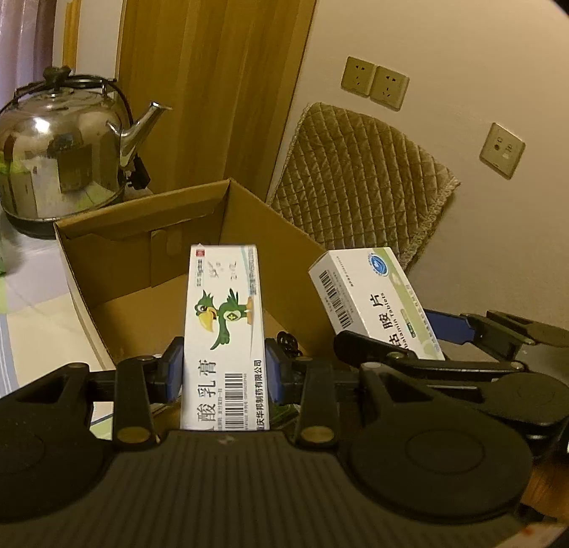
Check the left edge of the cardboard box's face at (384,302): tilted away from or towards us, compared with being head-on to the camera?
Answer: towards
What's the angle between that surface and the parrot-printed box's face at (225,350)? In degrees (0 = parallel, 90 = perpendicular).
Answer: 18°
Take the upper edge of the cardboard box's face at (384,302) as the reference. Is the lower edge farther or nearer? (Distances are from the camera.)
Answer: nearer
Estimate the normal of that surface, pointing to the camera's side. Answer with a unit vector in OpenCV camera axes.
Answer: (0.43, -0.52, -0.73)
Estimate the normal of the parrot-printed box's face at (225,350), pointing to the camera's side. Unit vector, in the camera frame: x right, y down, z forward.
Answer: (0.15, -0.50, -0.85)
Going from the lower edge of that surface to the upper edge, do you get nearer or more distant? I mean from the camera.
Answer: more distant
